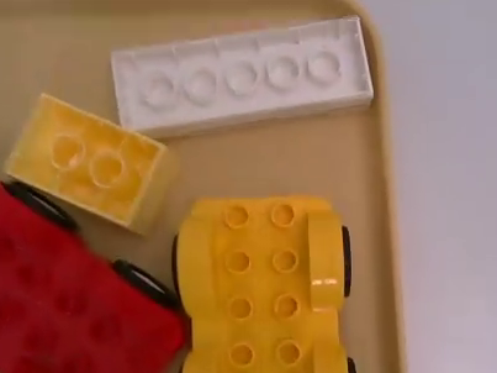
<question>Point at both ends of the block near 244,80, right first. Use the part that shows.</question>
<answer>370,55 and 116,105</answer>
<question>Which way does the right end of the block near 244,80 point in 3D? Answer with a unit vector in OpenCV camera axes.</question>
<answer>x=0.98, y=-0.21, z=-0.06</answer>
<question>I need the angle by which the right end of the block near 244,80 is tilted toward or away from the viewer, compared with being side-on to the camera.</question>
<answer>1 deg toward</answer>
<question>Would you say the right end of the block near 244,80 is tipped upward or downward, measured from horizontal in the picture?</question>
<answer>Up</answer>
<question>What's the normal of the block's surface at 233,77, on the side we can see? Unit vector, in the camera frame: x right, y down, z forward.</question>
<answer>x=-0.11, y=-0.26, z=-0.96</answer>
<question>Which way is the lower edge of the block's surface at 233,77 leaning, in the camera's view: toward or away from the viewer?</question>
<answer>Toward</answer>
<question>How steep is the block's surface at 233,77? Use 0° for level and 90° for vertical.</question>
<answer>1 deg</answer>
